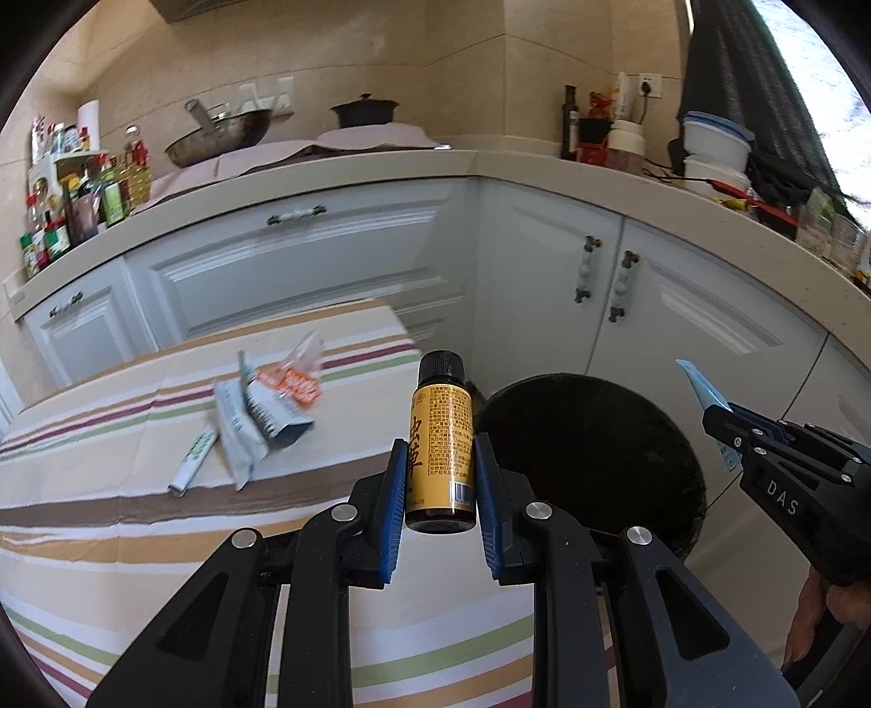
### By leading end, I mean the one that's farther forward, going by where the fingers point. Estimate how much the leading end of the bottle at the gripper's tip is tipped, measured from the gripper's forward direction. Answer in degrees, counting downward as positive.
-33

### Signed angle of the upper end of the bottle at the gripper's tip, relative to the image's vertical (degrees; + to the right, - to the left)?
1

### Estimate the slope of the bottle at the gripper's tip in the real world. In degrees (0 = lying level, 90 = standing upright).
11 deg

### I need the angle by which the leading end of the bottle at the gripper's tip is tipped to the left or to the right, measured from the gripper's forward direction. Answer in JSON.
{"direction": "right", "degrees": 1}

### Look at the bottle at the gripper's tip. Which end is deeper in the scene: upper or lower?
The upper end

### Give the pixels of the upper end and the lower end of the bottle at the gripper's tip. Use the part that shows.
column 441, row 350 and column 439, row 534

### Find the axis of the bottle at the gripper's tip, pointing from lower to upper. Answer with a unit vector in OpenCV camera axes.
x=0.02, y=-0.73, z=0.69

